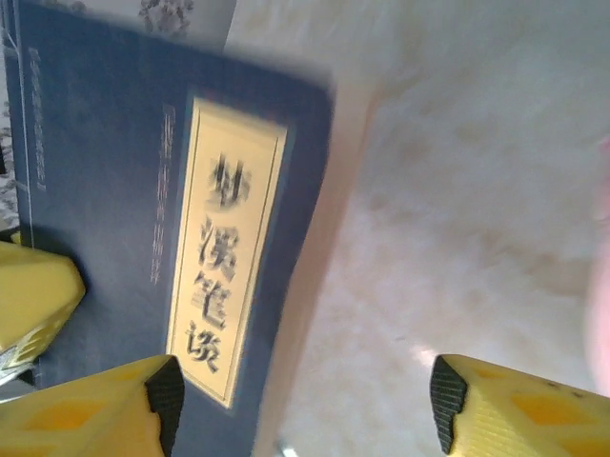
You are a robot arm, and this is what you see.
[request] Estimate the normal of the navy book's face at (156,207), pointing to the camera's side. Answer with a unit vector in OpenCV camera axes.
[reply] [-0.46, 0.26, -0.85]
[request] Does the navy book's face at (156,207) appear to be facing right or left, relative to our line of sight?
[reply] left
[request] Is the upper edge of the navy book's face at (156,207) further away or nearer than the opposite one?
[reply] nearer
